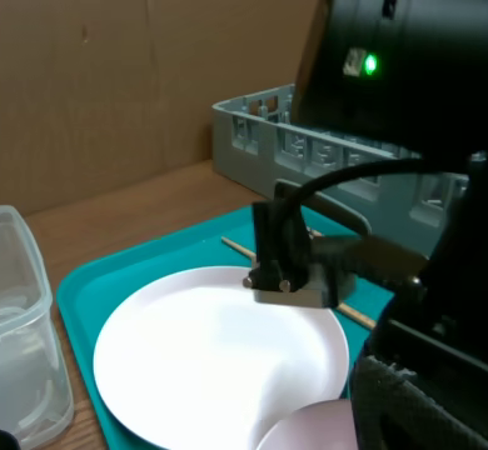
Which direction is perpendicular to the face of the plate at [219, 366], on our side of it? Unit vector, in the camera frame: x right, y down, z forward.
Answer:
x=-0.03, y=-0.86, z=-0.50
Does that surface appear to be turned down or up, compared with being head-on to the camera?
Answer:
up
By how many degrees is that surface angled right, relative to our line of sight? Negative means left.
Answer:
-4
